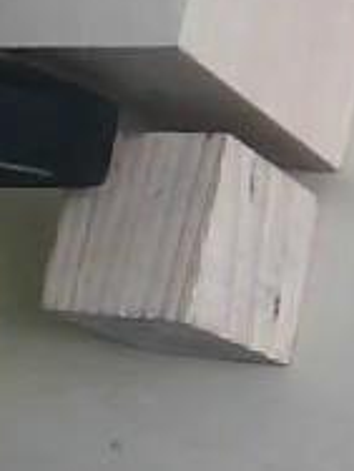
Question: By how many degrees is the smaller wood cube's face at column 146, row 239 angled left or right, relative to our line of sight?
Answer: Left by 38°.

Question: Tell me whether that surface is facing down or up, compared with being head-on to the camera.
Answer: Up.

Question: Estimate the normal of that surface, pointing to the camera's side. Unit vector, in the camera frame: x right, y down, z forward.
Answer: (-0.58, -0.28, -0.77)

